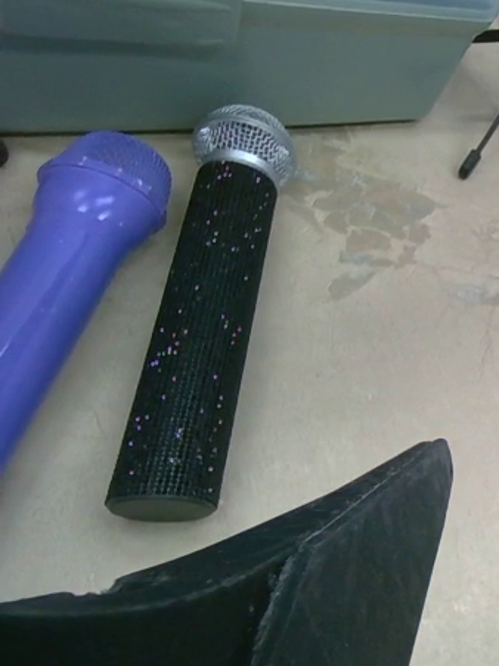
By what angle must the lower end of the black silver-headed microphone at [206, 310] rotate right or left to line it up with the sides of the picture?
turn it 12° right
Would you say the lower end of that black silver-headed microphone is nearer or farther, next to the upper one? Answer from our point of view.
nearer
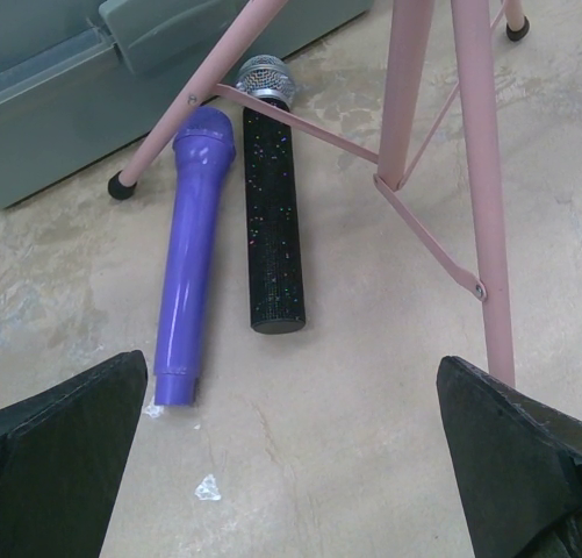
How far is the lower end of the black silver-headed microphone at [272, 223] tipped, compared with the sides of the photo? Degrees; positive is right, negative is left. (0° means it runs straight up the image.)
3
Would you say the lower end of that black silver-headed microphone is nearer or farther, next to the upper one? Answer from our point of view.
nearer
